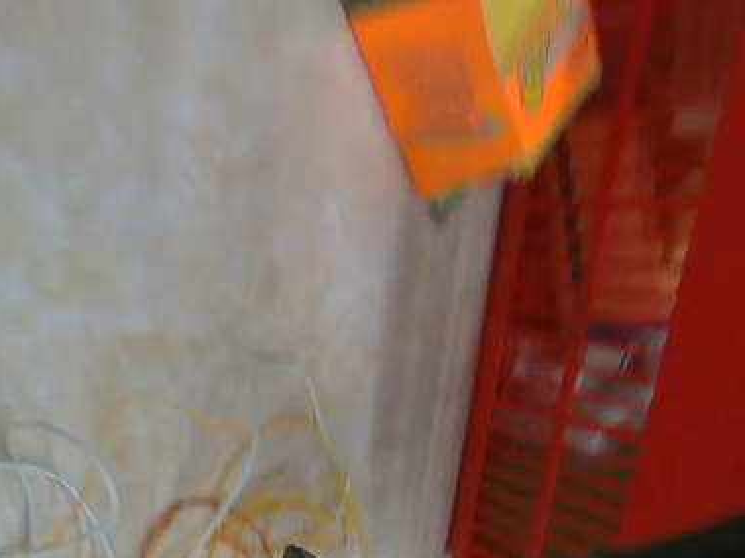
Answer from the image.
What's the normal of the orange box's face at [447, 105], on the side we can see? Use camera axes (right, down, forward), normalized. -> x=-0.49, y=0.70, z=-0.52
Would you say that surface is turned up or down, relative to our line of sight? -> Down
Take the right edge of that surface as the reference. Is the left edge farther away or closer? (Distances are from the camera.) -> Farther away
